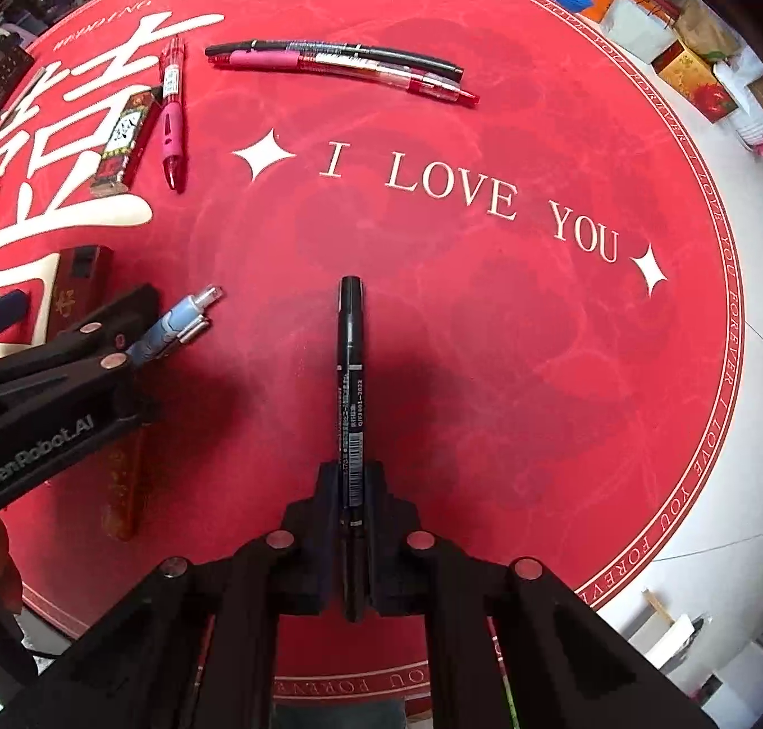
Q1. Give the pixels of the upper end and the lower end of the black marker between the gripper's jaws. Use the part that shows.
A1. (349, 276) and (354, 621)

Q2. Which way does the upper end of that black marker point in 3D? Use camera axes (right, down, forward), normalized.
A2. (-0.03, -0.98, 0.18)

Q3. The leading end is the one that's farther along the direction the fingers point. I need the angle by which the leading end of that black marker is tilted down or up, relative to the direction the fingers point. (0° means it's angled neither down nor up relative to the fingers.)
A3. up by 68°

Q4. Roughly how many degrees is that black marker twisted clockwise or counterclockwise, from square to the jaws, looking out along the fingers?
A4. counterclockwise by 1°

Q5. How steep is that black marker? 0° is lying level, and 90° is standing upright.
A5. 12°

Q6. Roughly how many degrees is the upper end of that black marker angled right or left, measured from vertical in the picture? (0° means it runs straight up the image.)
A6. left by 1°

